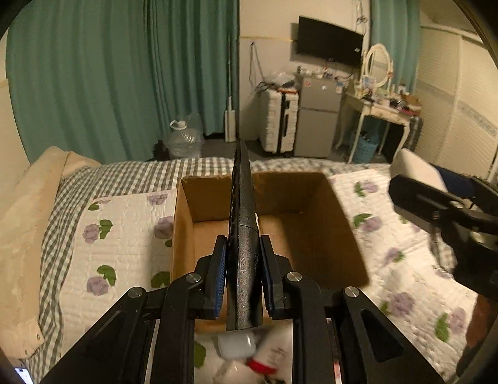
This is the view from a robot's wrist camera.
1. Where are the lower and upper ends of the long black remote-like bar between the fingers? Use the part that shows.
x=246, y=330 and x=241, y=140
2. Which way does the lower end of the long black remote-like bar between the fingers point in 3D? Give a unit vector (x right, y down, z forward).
x=0.04, y=0.74, z=-0.67
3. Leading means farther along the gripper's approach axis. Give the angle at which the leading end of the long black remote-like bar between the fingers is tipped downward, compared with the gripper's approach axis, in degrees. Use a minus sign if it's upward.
-33
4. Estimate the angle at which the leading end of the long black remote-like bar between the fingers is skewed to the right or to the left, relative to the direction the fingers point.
to the left by 1°
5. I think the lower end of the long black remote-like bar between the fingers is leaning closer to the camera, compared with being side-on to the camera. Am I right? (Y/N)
Y
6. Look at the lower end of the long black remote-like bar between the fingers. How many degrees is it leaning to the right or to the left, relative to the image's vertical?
to the right by 2°
